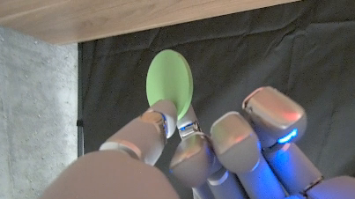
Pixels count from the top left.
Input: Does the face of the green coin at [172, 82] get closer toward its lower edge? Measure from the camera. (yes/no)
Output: yes
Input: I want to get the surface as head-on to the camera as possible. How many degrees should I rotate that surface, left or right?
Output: turn it 39 degrees right
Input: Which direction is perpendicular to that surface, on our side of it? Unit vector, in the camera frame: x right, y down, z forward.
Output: x=-0.59, y=-0.15, z=-0.79
